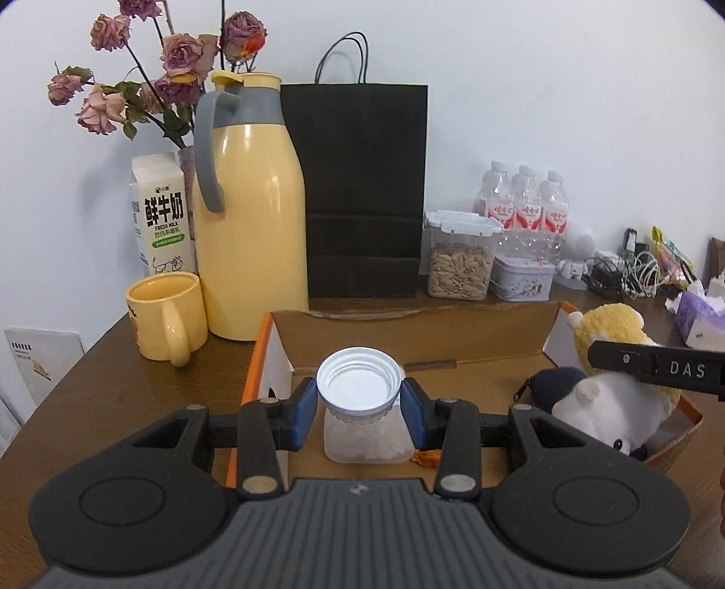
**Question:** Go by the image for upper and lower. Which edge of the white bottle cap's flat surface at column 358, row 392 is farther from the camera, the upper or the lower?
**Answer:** The upper edge

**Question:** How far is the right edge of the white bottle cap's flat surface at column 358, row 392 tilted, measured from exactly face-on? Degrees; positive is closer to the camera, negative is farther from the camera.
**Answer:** -1

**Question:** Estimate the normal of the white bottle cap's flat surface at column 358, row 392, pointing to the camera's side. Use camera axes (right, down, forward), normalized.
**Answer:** x=0.02, y=-0.78, z=-0.62

